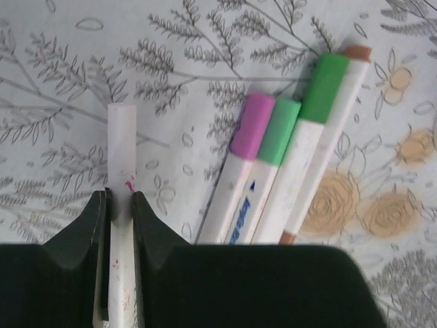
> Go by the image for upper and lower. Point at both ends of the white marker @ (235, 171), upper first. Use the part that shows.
(263, 94) and (208, 247)
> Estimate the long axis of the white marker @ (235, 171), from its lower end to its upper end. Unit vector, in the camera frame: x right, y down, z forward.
[0.31, -0.93, -0.19]
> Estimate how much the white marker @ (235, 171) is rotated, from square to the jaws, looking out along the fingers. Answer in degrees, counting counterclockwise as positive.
-18
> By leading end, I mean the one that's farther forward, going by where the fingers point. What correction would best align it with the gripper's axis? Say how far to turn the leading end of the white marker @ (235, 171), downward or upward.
Turn it downward by 54 deg.
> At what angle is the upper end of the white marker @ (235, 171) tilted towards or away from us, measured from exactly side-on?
Towards us by 12 deg.
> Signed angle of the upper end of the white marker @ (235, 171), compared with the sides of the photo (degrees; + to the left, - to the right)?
-20
